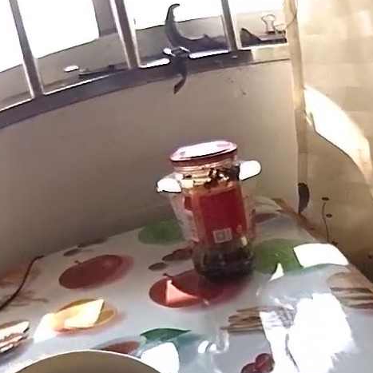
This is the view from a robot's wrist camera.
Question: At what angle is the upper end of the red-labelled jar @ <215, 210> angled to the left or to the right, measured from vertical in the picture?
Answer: 8° left

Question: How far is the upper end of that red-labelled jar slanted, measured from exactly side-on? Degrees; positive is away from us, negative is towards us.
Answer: -20

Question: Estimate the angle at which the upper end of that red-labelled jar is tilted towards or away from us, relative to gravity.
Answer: 0°

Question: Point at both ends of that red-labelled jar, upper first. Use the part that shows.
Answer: <205, 142> and <225, 280>

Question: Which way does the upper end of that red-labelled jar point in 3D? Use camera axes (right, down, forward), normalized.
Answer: (-0.16, -0.95, -0.27)

